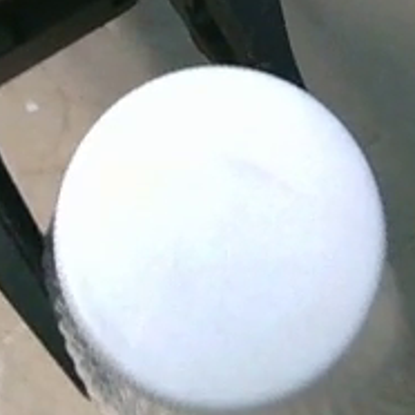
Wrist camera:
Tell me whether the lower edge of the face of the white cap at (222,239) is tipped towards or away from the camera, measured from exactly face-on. towards
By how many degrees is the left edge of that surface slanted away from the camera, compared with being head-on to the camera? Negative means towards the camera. -1
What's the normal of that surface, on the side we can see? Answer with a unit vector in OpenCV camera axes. [0.00, -0.17, -0.98]
